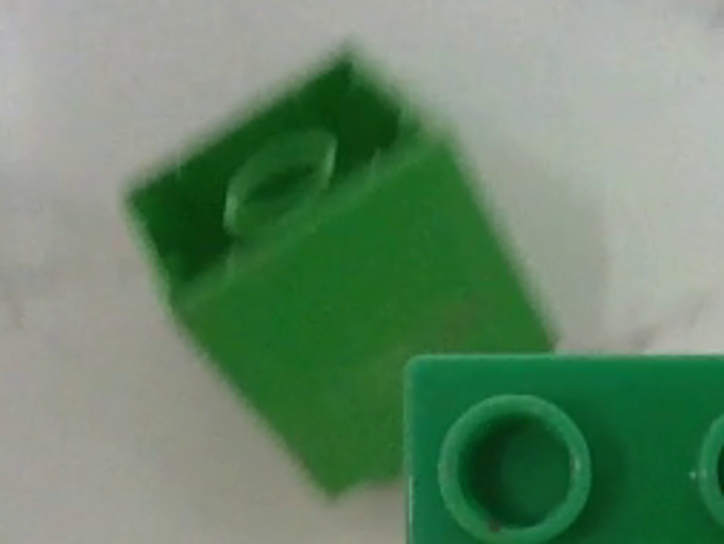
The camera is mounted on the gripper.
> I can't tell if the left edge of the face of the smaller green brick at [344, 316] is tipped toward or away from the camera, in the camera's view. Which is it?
Toward
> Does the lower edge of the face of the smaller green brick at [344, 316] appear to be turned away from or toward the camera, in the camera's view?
Away
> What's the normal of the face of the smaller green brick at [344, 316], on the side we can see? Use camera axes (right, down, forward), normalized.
[0.28, 0.38, -0.88]
